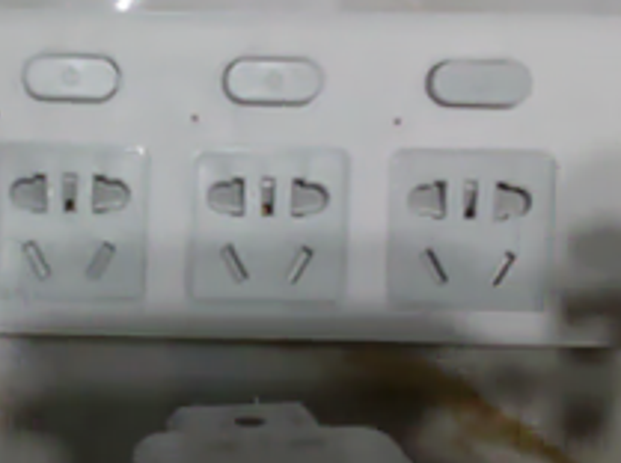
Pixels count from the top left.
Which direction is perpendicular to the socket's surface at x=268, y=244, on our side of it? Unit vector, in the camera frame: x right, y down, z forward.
[0.16, 0.06, -0.98]
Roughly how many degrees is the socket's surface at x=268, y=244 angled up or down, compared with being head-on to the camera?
down by 4°
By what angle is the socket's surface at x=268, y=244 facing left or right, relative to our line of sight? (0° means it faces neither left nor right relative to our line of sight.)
right by 8°
